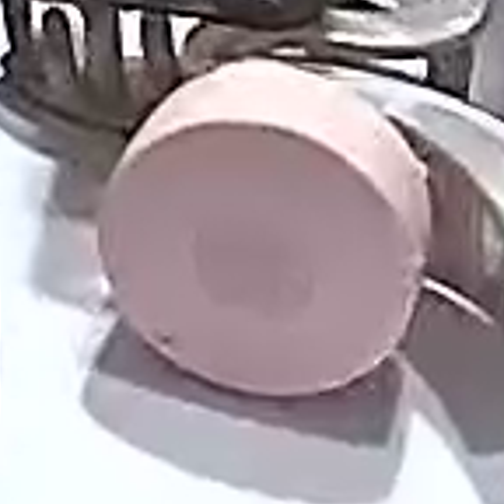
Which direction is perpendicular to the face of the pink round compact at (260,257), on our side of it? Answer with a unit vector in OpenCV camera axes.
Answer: [-0.17, 0.55, -0.82]
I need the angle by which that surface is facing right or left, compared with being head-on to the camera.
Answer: Left by 11°.
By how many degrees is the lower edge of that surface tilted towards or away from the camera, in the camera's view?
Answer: Away by 34°.
